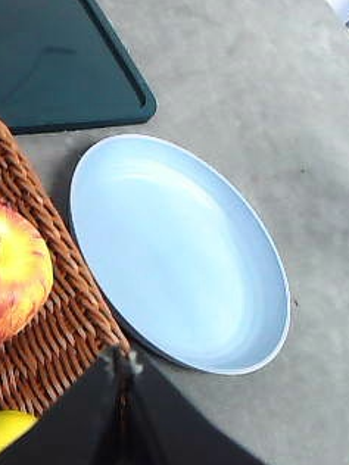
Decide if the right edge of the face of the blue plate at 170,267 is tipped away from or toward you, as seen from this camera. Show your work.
Normal (right, down, forward): [0.60, -0.52, -0.61]
Result: away
